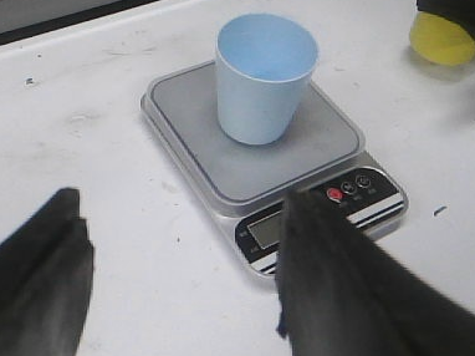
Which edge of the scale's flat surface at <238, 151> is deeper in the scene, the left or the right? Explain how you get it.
Normal (right, down, forward): [0.12, -0.59, -0.80]
Result: Right

